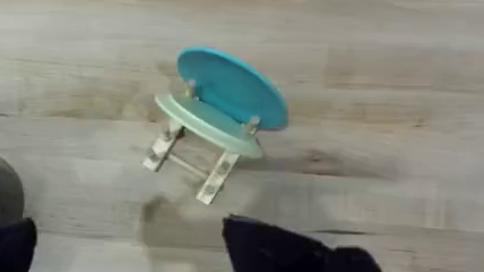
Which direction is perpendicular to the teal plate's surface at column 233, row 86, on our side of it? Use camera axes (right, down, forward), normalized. [-0.48, 0.78, -0.41]
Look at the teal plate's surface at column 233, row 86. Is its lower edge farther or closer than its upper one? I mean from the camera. farther
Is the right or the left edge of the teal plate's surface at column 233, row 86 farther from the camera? left
